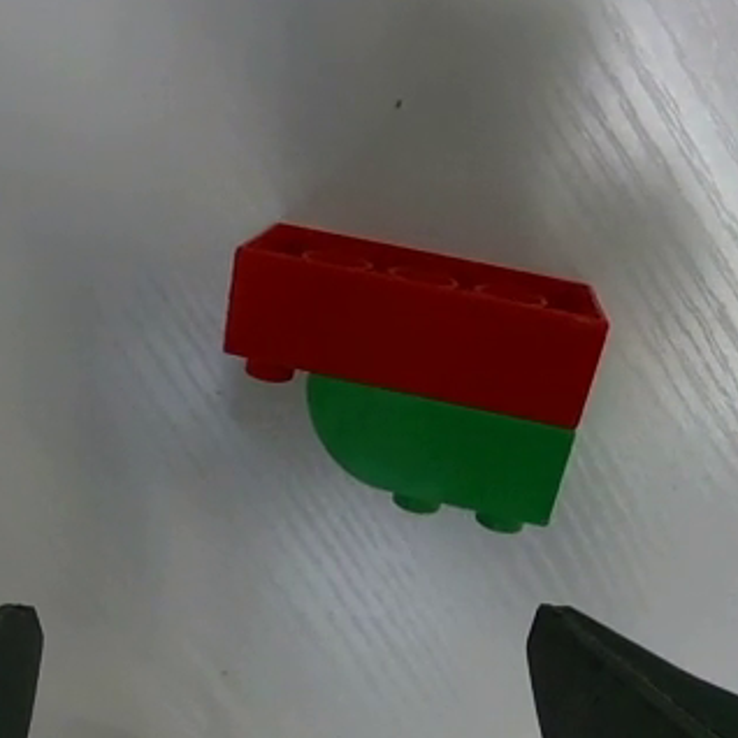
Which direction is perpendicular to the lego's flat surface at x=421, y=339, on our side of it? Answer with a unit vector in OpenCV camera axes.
x=-0.12, y=0.26, z=-0.96
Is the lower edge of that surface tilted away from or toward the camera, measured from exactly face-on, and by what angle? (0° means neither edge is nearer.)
13 degrees away from the camera
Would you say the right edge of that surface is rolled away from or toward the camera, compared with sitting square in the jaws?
Toward the camera
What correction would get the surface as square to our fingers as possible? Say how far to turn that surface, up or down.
Turn it 26 degrees down
